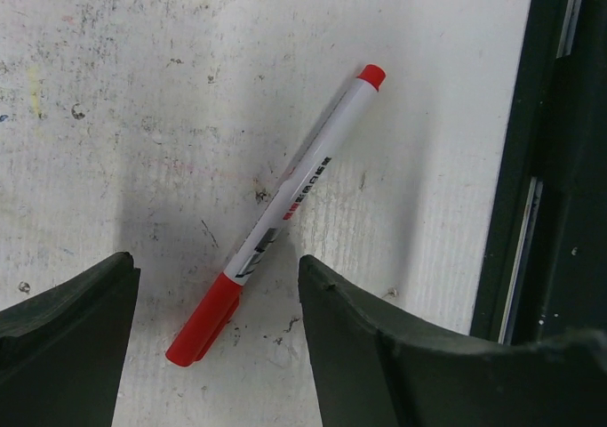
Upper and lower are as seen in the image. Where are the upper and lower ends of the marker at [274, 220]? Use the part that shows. [377, 66] and [176, 365]
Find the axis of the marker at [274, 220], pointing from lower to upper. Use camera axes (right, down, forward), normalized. x=0.56, y=-0.83, z=0.01
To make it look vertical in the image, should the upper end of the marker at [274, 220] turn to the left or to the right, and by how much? turn it left by 34°
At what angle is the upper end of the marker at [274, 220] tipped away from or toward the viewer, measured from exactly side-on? toward by 3°
